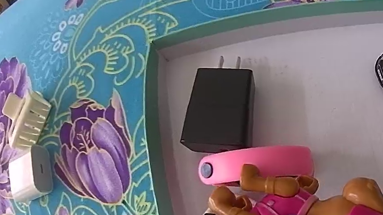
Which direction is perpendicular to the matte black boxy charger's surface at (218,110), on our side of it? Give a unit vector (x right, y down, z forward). x=-0.31, y=-0.37, z=-0.87
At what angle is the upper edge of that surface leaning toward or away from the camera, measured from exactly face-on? 22° away from the camera
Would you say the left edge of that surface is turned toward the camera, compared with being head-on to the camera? no
